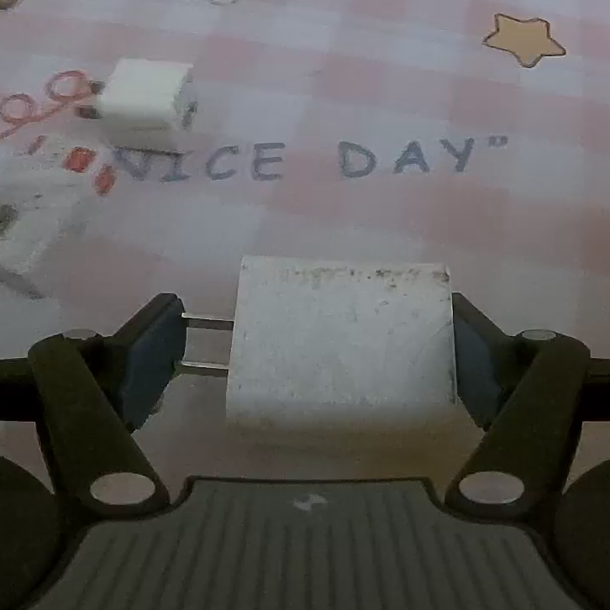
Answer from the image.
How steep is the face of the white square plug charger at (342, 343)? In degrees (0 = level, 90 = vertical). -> 4 degrees
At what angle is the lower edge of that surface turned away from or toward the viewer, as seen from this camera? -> 18 degrees toward
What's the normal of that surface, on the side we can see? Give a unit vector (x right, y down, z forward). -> x=-0.02, y=-0.37, z=-0.93
